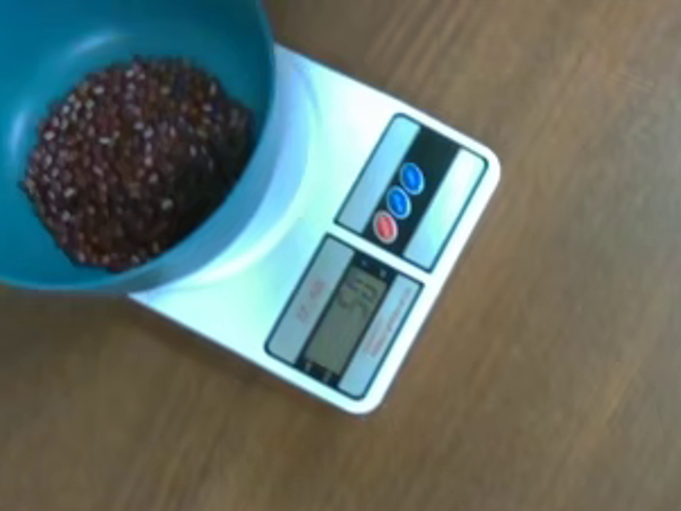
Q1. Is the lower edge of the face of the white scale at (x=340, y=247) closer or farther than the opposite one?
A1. Closer

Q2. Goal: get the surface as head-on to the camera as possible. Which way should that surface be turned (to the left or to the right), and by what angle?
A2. Turn it 4 degrees right

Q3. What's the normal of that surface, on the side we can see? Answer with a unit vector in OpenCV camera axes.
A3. [-0.07, -0.29, -0.95]

